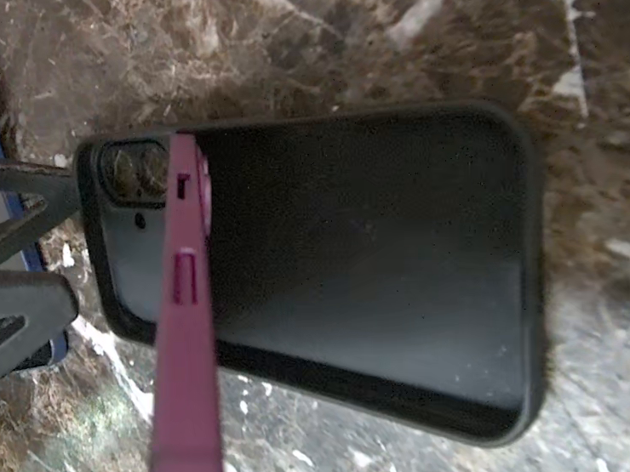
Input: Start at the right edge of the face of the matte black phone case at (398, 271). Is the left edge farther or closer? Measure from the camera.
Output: farther
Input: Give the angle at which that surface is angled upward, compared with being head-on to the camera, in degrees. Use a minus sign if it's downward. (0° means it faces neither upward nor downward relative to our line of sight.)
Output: -18
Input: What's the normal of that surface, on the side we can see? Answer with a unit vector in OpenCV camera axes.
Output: (-0.48, 0.24, -0.85)
